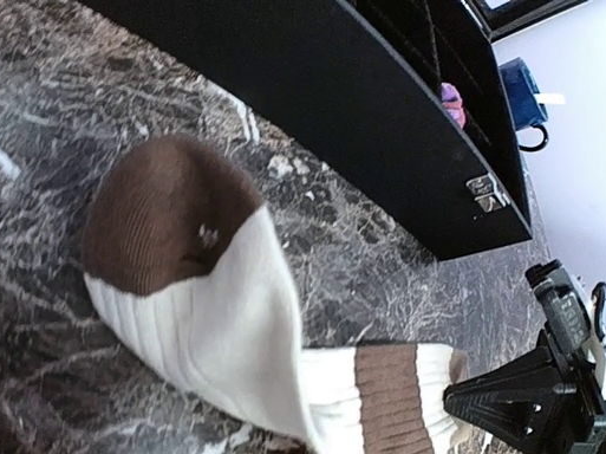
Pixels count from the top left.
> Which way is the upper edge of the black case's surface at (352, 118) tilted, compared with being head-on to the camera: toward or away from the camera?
Toward.
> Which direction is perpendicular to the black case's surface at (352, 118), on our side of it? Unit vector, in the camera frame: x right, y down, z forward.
x=-0.18, y=0.85, z=-0.50
